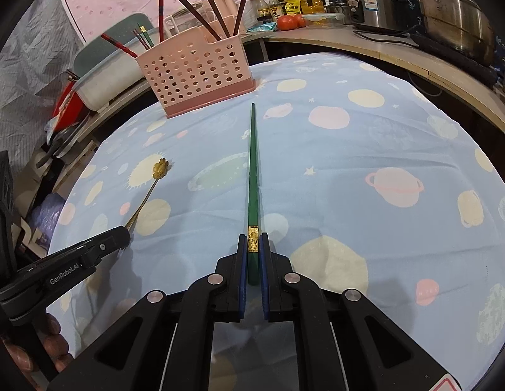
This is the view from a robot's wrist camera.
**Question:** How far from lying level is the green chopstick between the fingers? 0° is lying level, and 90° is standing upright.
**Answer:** 2 degrees.

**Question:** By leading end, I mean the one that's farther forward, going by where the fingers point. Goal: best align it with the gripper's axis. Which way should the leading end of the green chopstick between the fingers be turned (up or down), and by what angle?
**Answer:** Turn it 33 degrees down.

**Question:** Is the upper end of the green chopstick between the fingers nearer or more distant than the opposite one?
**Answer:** More distant.

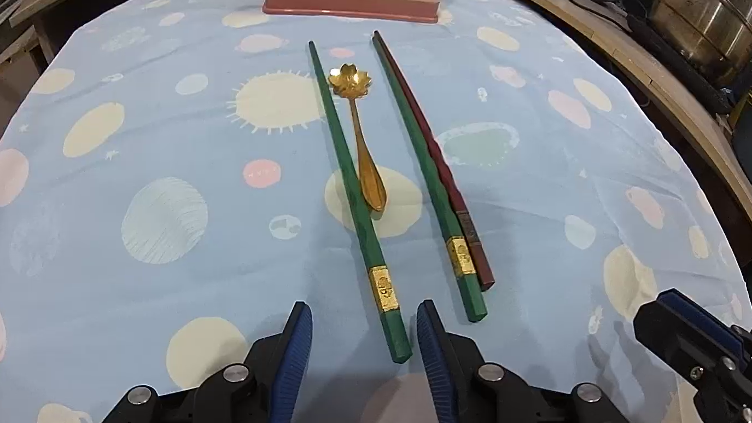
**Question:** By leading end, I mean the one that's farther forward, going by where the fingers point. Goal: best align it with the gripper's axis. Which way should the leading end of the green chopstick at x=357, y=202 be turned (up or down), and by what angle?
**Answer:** Turn it 41 degrees down.

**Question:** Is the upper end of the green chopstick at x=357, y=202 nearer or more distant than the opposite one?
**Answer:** More distant.

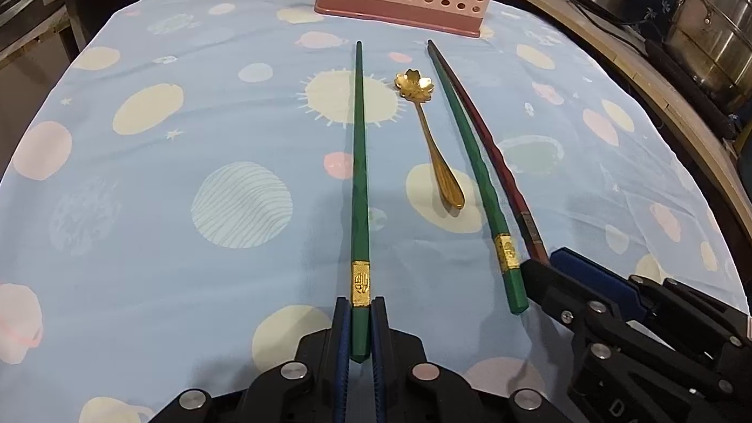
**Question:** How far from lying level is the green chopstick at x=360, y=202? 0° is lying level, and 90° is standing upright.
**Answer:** 1 degree.

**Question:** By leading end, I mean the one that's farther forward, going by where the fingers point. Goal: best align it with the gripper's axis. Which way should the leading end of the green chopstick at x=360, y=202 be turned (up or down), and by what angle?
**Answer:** Turn it 40 degrees down.

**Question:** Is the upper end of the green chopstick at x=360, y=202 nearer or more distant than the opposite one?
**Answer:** More distant.

